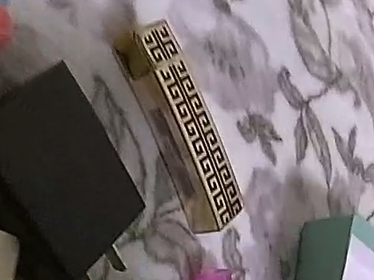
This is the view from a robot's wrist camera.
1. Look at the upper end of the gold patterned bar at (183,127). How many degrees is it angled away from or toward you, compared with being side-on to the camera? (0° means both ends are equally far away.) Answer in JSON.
{"direction": "toward", "degrees": 6}
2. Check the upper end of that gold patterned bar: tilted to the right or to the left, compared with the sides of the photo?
Left
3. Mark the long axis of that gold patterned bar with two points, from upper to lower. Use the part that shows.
(136,28) and (221,229)
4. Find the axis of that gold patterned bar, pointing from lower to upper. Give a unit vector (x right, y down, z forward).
x=-0.40, y=-0.91, z=-0.13
